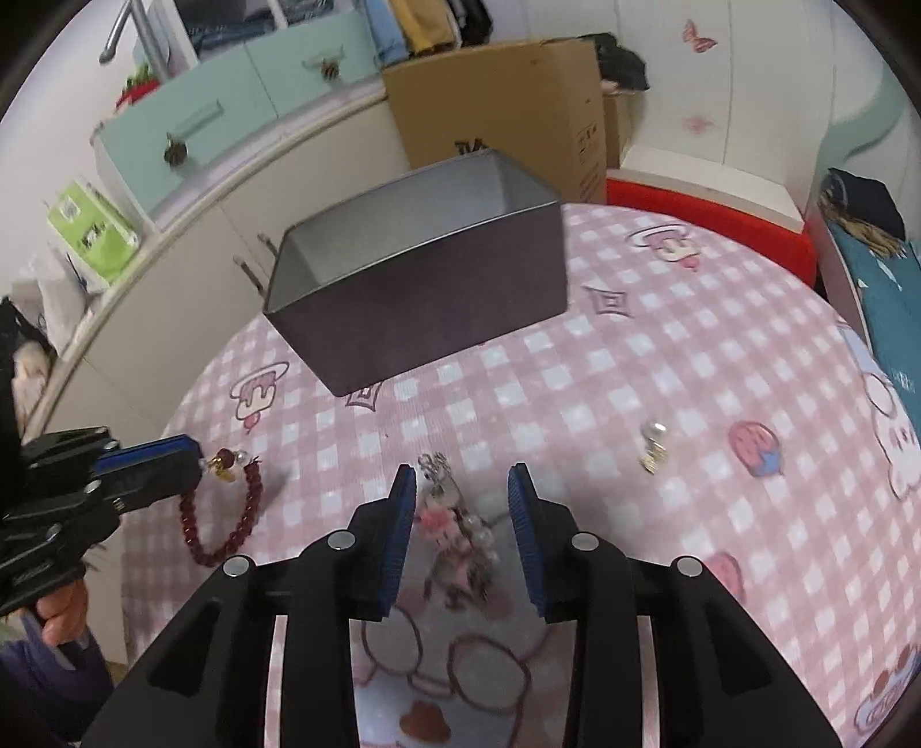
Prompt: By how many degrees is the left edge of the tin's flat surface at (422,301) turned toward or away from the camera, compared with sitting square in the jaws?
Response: Toward by 15 degrees

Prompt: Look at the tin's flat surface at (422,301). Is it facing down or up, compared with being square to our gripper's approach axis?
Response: Down

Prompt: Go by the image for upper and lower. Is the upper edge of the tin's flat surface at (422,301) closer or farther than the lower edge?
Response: Closer

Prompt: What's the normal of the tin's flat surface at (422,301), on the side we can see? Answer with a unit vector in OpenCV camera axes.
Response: (0.26, 0.73, -0.63)

